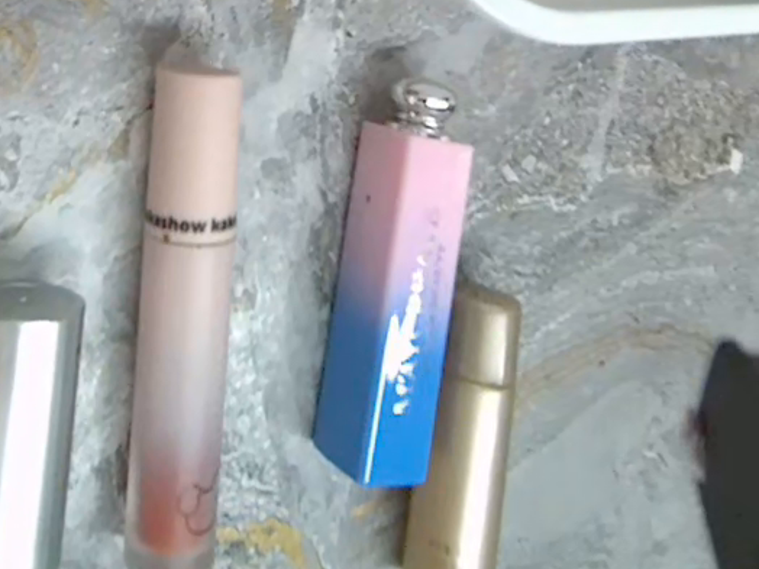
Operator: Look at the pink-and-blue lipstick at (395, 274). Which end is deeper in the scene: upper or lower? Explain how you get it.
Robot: Ends: lower (370, 489); upper (417, 84)
Axis, upper to lower (right, down, forward): [-0.16, 0.96, 0.23]
Result: the lower end
